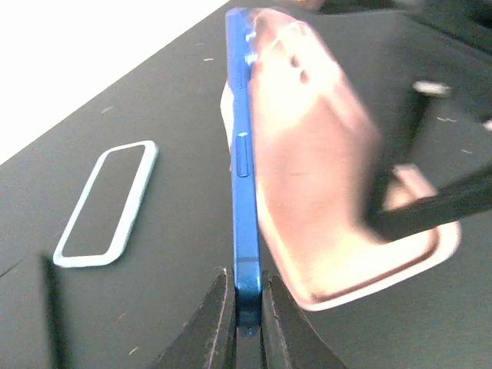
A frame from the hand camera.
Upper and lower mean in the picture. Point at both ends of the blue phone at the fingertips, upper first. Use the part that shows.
(239, 8) and (247, 328)
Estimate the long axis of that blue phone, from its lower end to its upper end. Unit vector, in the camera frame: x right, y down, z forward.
(-0.02, -0.85, 0.53)
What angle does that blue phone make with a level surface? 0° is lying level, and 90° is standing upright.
6 deg.
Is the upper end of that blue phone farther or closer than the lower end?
Farther.
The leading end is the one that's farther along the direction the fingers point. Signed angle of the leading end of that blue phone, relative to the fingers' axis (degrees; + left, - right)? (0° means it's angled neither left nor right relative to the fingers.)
2
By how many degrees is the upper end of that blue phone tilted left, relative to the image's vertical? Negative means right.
1
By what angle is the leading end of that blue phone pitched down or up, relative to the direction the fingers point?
Up by 33 deg.
